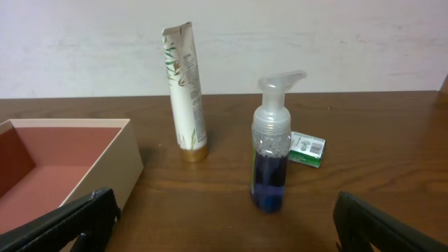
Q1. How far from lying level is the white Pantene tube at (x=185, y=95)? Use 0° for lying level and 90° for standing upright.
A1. 87 deg

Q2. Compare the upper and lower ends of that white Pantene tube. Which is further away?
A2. lower

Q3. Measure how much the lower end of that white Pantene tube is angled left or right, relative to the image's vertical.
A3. right by 7 deg

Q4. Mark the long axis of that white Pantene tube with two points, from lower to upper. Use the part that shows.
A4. (x=194, y=161) and (x=176, y=23)

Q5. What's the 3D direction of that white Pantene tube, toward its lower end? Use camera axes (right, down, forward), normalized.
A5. x=0.04, y=0.88, z=0.48

